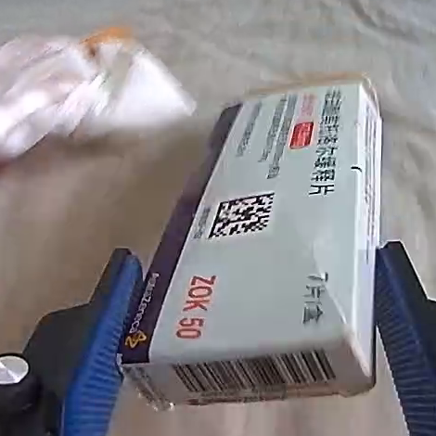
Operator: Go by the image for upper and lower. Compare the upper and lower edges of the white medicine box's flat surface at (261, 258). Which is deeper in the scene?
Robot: the upper edge
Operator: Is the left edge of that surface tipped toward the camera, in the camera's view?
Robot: nope
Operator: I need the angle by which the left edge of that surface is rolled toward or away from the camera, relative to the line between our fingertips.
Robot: 15 degrees away from the camera
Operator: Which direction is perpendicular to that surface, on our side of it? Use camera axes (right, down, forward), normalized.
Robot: [-0.30, -0.72, -0.63]
